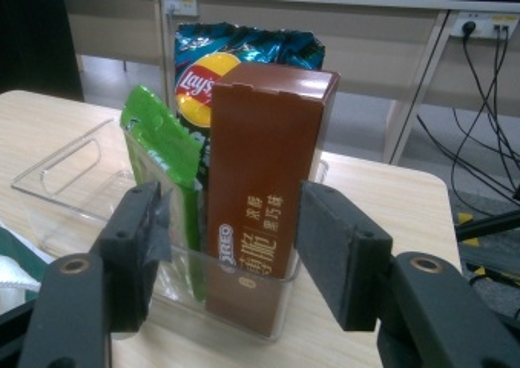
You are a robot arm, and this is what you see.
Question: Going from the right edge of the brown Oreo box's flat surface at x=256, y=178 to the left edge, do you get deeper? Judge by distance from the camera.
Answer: yes

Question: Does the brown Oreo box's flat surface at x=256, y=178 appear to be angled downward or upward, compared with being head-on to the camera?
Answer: downward

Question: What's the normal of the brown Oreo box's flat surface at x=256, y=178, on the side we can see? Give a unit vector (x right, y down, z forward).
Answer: x=-0.27, y=0.52, z=-0.81

